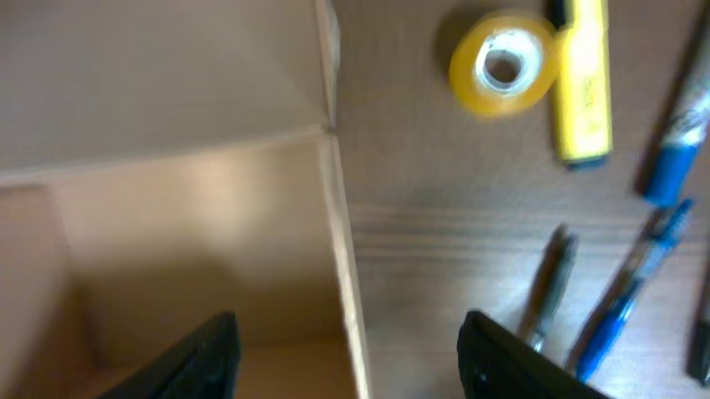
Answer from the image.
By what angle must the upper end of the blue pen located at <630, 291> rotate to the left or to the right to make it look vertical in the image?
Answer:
Turn it left by 31°.
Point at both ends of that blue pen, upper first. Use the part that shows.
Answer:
<686, 198> and <578, 378>
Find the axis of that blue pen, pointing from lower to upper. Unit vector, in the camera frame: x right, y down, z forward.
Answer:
[0.44, -0.89, -0.11]
